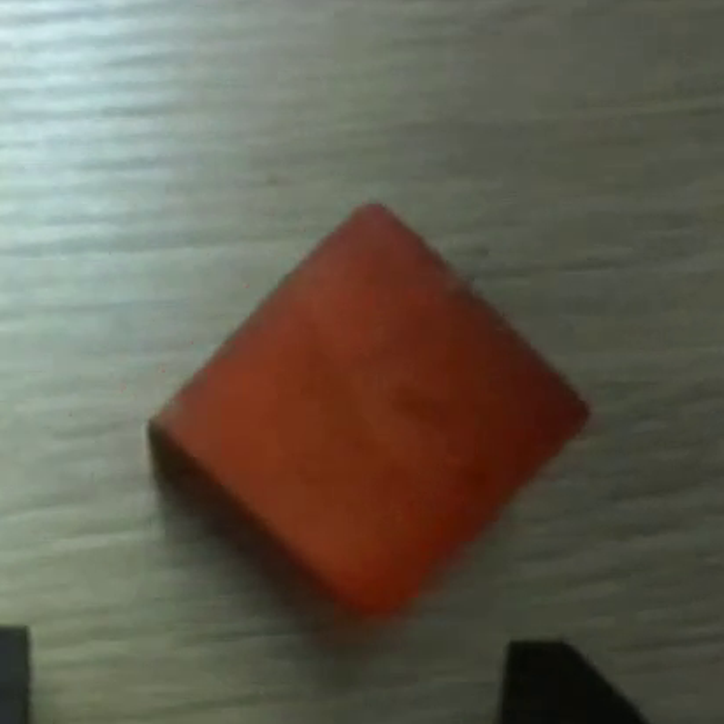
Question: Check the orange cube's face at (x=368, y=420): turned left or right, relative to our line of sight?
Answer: right

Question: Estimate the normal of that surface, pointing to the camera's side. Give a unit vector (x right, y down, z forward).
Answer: [0.19, -0.10, -0.98]

